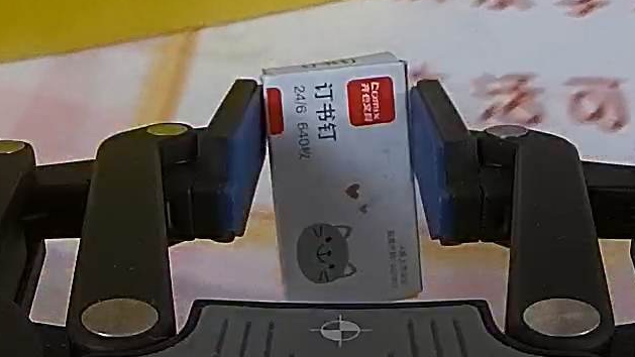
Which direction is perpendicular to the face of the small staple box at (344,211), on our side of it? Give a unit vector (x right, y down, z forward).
[0.03, 0.40, -0.91]
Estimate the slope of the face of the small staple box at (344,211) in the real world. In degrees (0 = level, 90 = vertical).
55°
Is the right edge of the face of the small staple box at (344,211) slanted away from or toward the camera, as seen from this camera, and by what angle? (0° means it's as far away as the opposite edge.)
away from the camera by 4°
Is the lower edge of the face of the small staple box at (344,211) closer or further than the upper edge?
further
